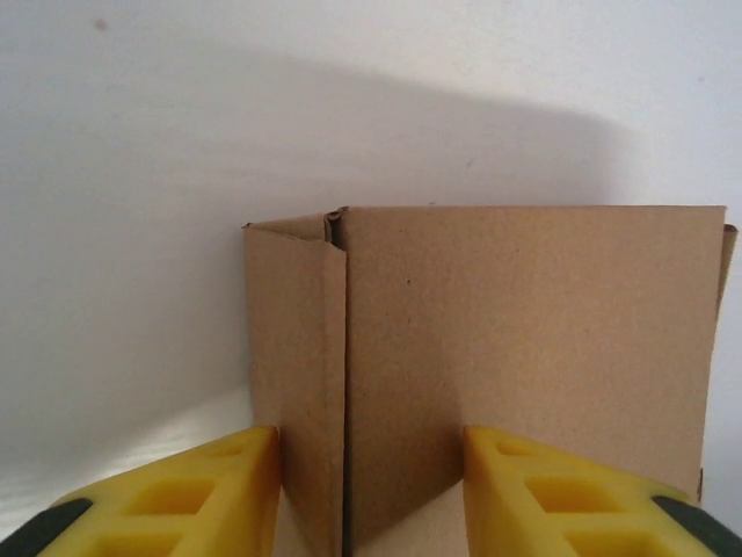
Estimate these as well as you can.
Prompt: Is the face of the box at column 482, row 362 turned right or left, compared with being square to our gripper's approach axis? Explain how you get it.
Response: Normal (right, down, forward): [0.51, 0.13, -0.85]
Fingers: [0.01, -0.44, 0.90]
Result: right

